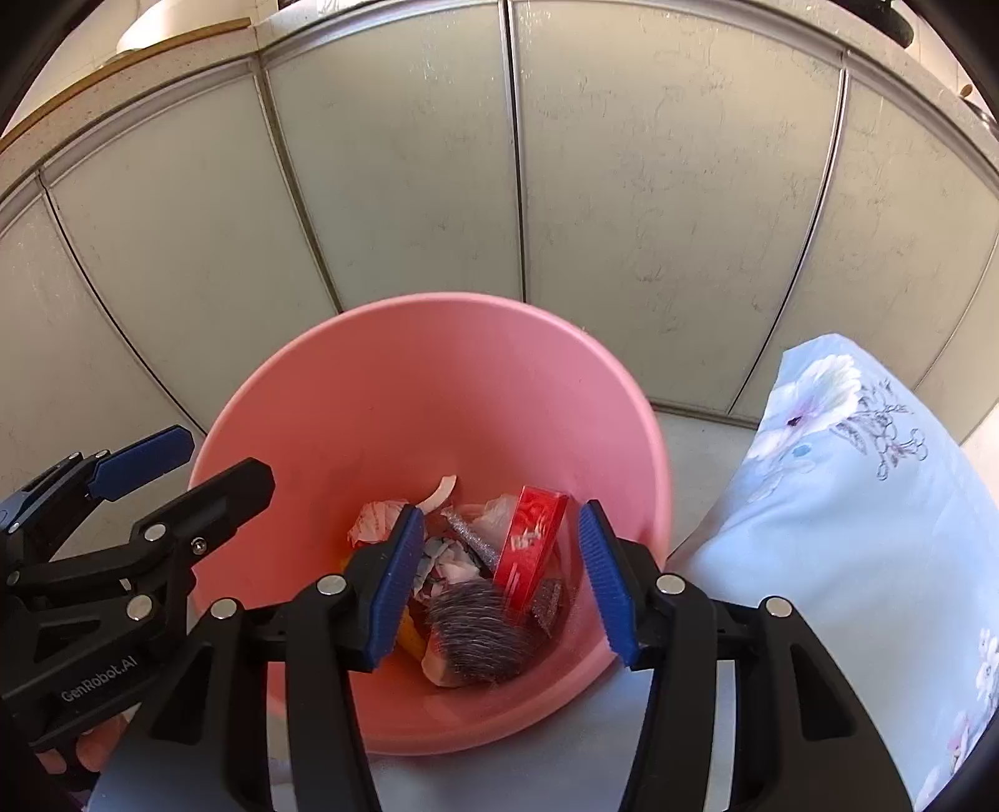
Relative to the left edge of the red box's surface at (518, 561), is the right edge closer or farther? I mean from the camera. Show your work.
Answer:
Normal (right, down, forward): (-0.47, -0.19, -0.86)
Result: Closer.
